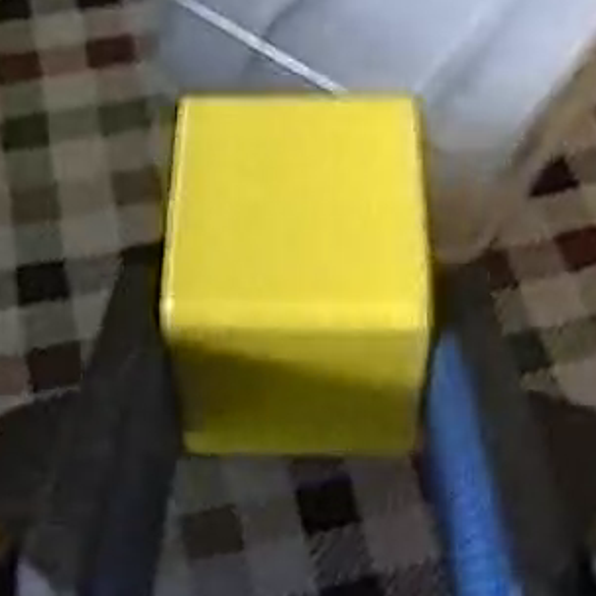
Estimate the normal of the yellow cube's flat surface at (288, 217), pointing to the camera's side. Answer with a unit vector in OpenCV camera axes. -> [-0.04, -0.51, -0.86]
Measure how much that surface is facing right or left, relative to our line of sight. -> 3 degrees left
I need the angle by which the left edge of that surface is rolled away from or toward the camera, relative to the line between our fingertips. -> 3 degrees away
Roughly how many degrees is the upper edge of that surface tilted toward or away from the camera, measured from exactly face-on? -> 35 degrees away
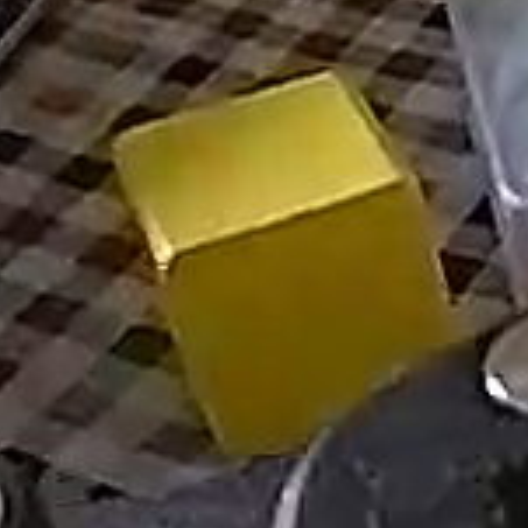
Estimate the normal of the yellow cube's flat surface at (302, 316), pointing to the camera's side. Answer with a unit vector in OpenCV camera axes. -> [0.21, 0.49, -0.85]
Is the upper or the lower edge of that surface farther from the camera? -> lower
